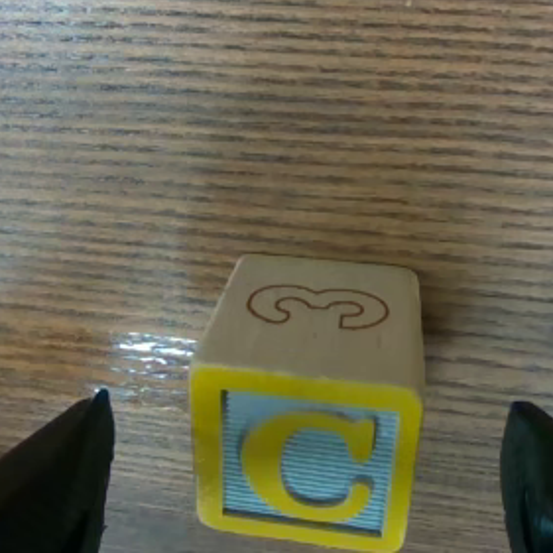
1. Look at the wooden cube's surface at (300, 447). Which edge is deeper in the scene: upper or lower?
the lower edge
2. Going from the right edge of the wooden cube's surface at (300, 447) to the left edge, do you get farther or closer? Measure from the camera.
farther
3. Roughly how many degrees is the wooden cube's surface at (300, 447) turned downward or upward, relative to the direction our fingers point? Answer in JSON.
{"direction": "up", "degrees": 2}
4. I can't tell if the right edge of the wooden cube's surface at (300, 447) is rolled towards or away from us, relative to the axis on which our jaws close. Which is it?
towards
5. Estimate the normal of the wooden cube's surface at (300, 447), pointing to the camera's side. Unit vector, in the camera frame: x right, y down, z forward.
(-0.20, 0.49, -0.85)
